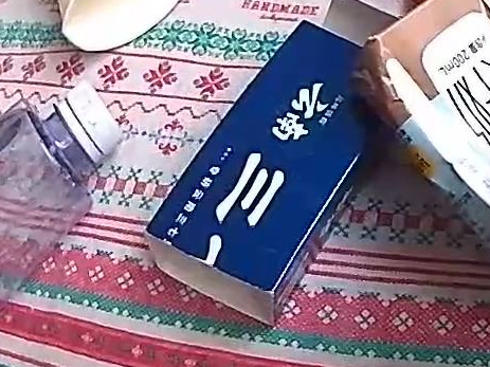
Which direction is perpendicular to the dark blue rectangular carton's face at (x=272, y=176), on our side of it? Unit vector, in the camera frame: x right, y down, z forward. (-0.22, -0.47, -0.85)
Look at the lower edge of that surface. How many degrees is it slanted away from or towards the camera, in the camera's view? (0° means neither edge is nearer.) 29° towards
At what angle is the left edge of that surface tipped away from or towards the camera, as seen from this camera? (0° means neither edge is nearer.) 12° away
